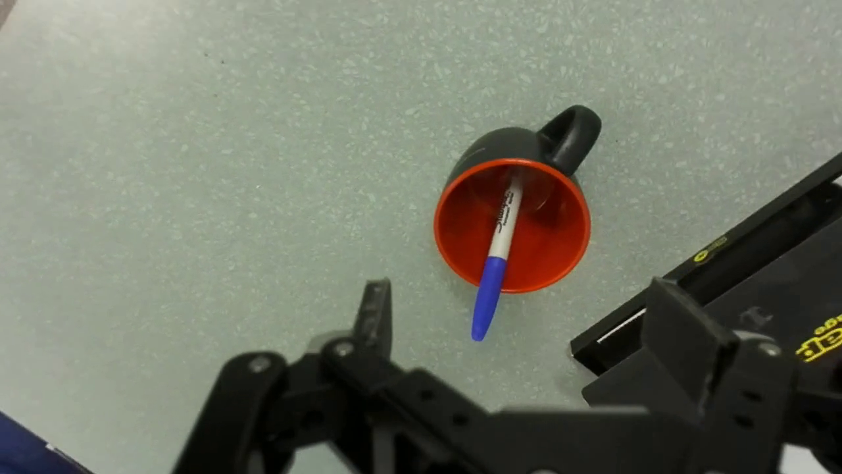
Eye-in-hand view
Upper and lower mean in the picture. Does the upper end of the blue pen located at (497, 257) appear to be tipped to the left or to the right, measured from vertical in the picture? to the right
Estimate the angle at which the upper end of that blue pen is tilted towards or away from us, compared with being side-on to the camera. 20° away from us
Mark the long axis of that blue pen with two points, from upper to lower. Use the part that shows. (518, 174) and (476, 340)
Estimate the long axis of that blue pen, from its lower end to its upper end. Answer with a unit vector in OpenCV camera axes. (0.28, -0.90, 0.33)
